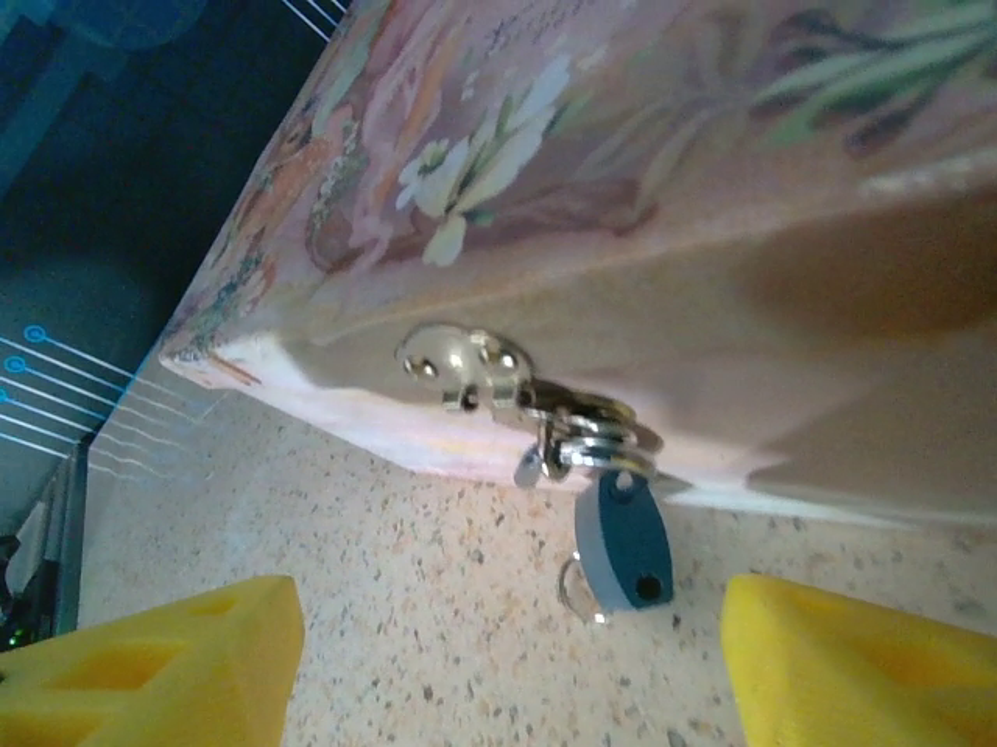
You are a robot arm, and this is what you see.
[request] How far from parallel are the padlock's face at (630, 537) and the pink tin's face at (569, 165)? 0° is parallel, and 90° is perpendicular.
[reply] 66 degrees.
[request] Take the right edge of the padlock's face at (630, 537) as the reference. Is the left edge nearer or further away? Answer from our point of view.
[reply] Nearer.
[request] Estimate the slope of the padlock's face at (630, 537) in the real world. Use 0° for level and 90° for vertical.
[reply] 66 degrees.
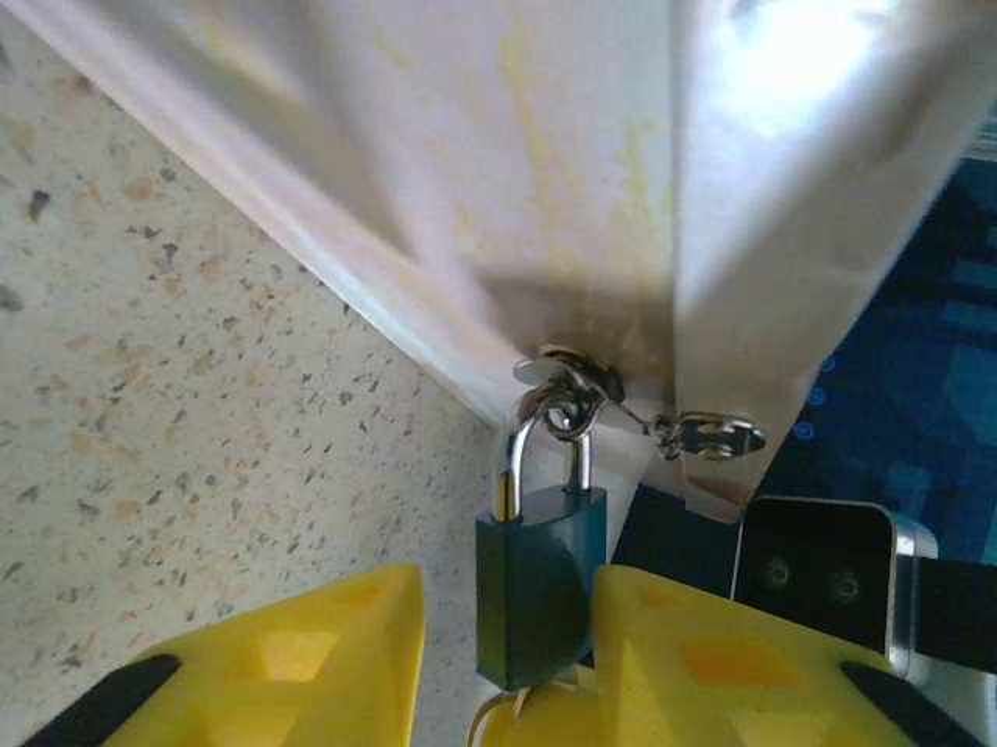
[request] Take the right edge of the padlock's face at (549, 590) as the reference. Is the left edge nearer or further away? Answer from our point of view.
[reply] Nearer.
